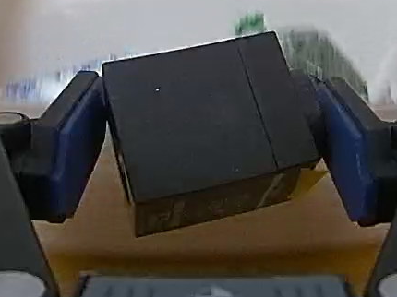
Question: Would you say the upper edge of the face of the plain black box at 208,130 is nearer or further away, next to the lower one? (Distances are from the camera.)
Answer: Further away

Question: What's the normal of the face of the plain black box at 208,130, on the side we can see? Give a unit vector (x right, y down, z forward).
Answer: [0.05, -0.40, -0.92]

